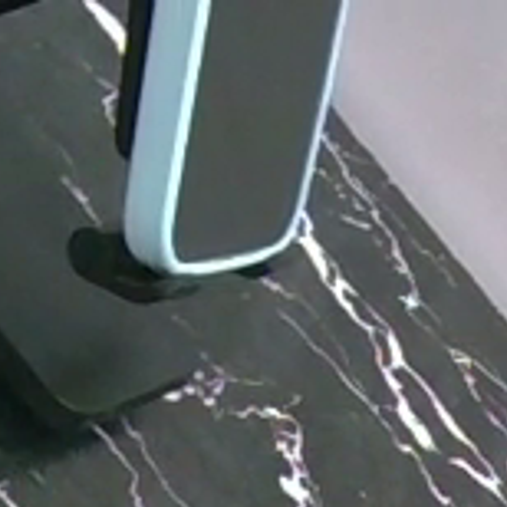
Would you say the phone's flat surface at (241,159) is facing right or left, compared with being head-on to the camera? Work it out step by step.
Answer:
Normal (right, down, forward): x=0.82, y=0.37, z=-0.44
Result: Right.
